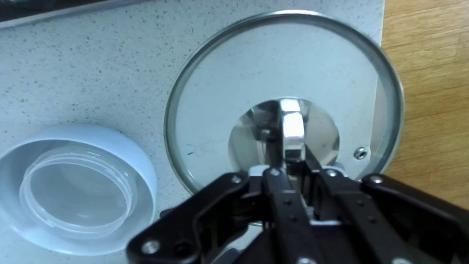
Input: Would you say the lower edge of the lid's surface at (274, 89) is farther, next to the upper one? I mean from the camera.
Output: Yes.
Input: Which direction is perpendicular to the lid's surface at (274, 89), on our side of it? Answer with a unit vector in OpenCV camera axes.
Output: (0.02, 0.37, -0.93)
